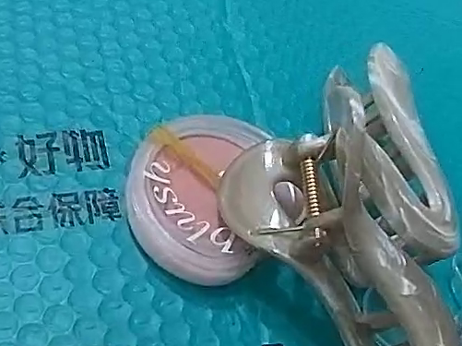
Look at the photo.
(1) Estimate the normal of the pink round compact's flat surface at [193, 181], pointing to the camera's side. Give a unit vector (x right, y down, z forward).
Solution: [0.28, -0.50, -0.82]
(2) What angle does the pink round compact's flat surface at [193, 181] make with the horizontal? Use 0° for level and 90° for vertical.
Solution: 2°
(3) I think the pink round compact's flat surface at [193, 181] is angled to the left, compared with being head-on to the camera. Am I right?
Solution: nope
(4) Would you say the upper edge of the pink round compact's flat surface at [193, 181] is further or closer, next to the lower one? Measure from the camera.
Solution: further
